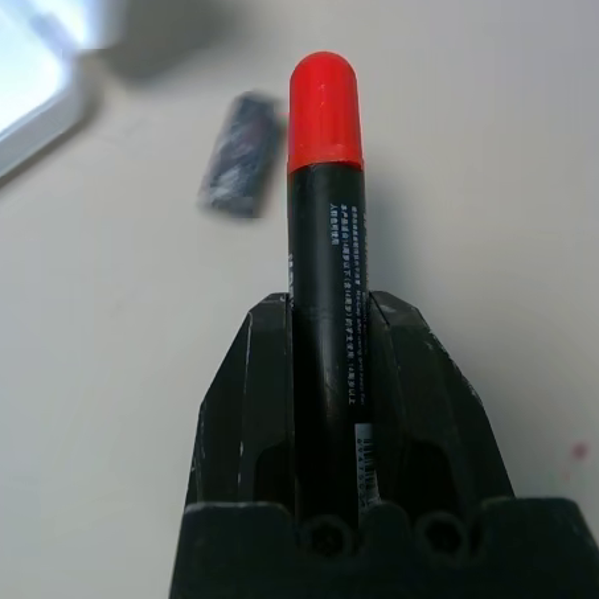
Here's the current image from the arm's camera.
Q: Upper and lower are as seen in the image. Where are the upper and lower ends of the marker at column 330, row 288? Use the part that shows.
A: column 322, row 52 and column 338, row 526
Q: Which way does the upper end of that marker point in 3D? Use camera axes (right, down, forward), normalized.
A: (-0.02, -0.97, 0.23)
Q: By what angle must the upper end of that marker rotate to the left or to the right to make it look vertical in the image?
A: turn it 2 degrees right
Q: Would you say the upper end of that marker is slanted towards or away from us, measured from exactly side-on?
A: away
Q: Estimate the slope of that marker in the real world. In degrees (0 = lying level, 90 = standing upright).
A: 4 degrees
